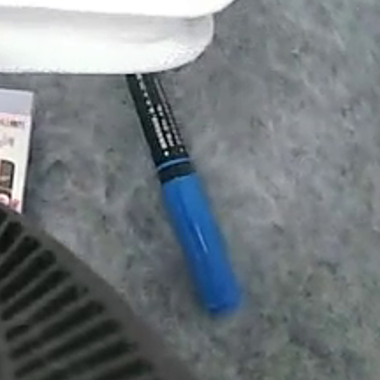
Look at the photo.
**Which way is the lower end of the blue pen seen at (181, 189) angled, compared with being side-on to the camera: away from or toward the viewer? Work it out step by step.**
Ends: lower (225, 315); upper (140, 72)
Axis, upper to lower (right, down, forward): [0.30, 0.93, -0.22]
Result: toward

